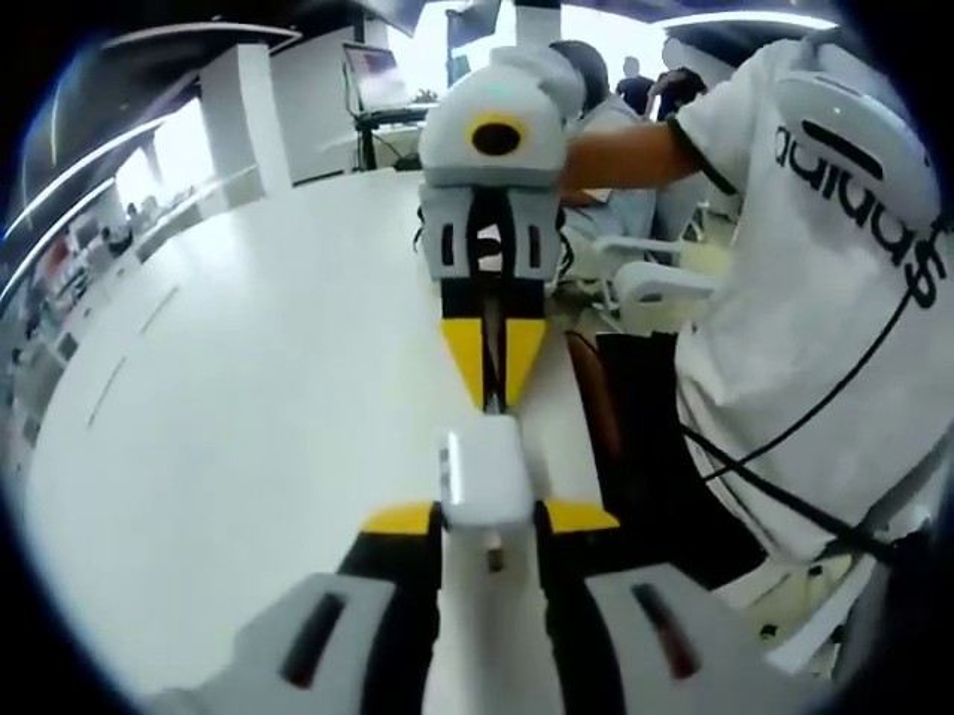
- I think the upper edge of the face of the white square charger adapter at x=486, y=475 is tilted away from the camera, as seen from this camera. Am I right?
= Yes
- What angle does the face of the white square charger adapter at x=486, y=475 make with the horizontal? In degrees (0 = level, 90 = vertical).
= 1°
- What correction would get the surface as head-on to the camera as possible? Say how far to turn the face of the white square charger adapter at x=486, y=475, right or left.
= Turn it right by 1°
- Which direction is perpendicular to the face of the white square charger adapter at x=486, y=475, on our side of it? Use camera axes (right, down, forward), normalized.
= x=-0.04, y=-0.69, z=-0.72
